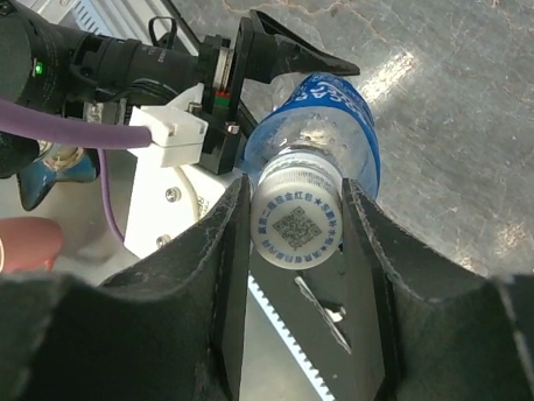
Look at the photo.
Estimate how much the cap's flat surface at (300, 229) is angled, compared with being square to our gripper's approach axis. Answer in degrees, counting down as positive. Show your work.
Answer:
Normal (right, down, forward): (-0.06, 0.58, -0.81)
Fingers: (0.04, -0.86, 0.51)
Result: -24
